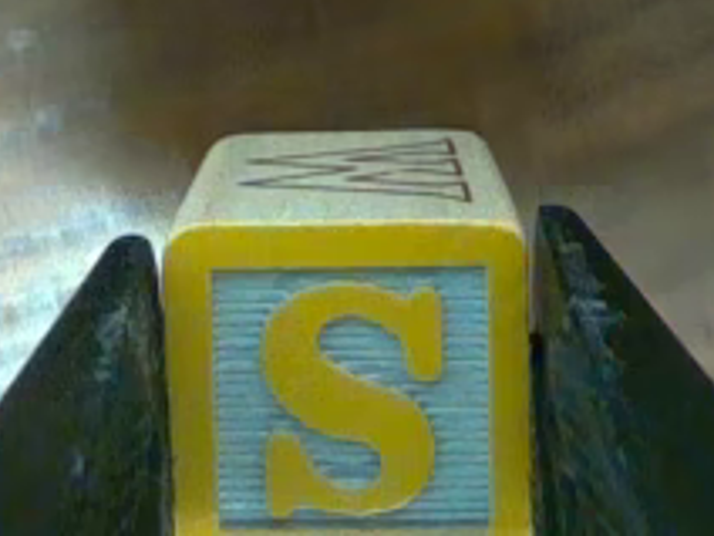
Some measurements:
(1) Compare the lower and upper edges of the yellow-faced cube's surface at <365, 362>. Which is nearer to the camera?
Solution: Upper
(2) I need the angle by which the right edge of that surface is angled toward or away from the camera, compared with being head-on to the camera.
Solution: 0°
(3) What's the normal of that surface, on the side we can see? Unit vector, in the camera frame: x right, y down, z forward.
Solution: (-0.01, 0.31, -0.95)
